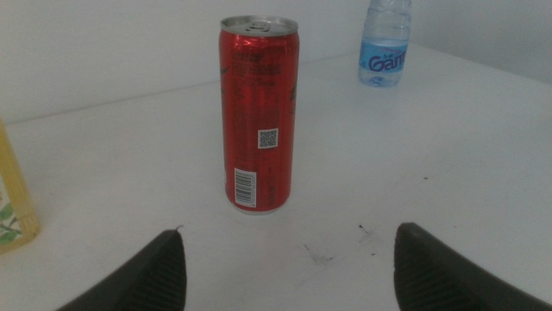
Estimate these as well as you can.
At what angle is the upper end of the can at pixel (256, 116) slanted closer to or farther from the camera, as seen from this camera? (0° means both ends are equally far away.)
31 deg closer to the camera.
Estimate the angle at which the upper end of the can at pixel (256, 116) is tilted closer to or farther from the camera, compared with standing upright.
3 deg closer to the camera.
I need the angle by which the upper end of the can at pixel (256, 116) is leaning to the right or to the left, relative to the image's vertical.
1 deg to the left.
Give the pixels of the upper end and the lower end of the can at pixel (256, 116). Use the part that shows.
(254, 15) and (258, 212)
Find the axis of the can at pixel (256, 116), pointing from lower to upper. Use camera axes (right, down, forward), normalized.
x=0.01, y=-0.83, z=-0.56
